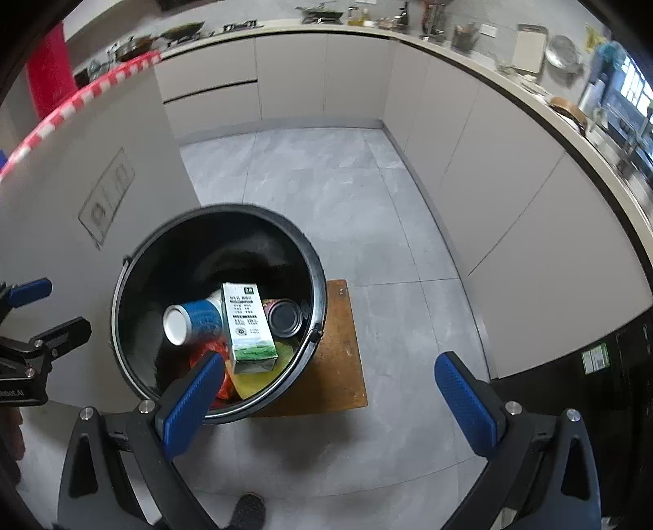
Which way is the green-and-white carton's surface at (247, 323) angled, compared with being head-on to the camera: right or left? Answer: Right
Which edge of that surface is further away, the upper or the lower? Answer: The upper edge
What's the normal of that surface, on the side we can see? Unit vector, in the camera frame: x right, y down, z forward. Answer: [0.33, -0.79, -0.51]
